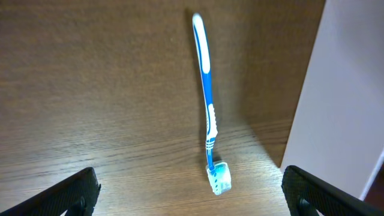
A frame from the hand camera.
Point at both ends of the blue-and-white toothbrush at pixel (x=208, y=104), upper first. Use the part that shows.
(x=199, y=13) and (x=217, y=194)
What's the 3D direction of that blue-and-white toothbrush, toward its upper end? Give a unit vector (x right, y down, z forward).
(-0.12, -0.92, -0.36)
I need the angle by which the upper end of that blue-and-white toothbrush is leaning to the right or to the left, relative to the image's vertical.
6° to the left
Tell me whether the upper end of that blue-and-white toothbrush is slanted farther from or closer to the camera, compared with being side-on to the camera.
closer to the camera
